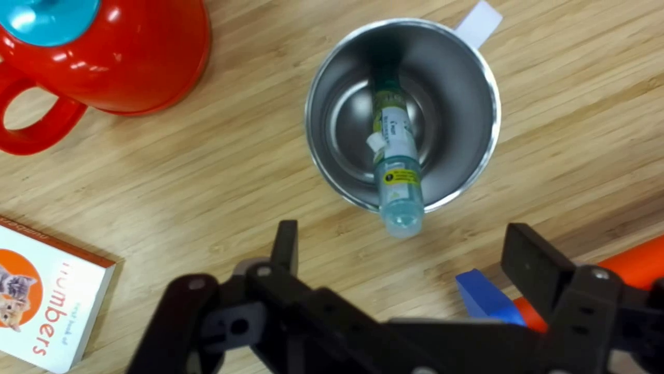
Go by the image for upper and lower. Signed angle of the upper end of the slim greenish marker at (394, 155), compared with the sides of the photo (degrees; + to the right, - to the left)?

-6

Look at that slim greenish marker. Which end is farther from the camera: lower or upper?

the upper end

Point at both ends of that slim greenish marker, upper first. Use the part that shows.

(385, 69) and (403, 238)

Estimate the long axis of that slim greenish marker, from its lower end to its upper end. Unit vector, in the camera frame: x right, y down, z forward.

(0.05, -0.70, 0.71)

